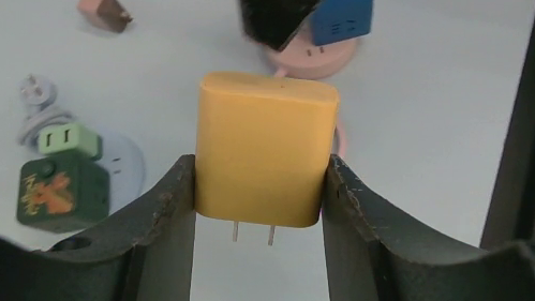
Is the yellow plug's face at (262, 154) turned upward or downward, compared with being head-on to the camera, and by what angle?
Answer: 20 deg downward
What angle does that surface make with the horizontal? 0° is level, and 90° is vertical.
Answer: 38 deg
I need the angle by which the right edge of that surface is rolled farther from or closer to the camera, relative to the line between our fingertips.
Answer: 0 deg
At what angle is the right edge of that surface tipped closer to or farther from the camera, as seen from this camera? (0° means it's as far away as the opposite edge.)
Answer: 1 deg closer to the camera
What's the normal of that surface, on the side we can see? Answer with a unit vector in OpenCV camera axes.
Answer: x=-0.01, y=0.34, z=-0.94
